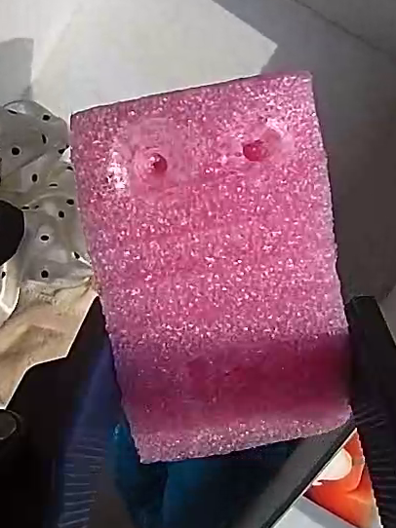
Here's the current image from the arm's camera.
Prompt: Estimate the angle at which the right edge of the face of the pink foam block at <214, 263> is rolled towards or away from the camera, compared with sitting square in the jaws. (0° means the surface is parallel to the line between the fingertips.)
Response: away by 4°

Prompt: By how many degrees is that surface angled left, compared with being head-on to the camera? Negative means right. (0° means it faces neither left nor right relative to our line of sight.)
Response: -3

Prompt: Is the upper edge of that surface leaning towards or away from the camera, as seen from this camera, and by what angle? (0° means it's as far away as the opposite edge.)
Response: towards by 13°

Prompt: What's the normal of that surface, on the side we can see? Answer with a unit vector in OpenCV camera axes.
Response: (0.02, 0.23, -0.97)

